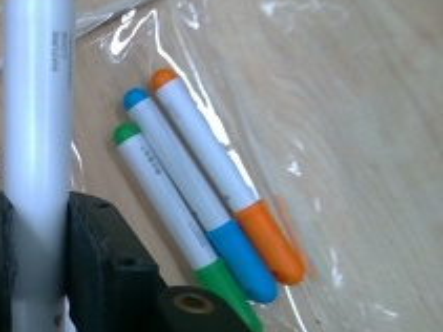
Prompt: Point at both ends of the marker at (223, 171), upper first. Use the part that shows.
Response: (156, 71) and (297, 282)

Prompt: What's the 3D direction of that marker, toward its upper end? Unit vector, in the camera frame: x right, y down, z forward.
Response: (-0.52, -0.85, -0.02)

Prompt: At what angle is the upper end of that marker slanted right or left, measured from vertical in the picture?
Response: 34 deg left

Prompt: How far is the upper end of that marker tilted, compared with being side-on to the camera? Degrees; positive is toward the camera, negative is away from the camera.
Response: 2

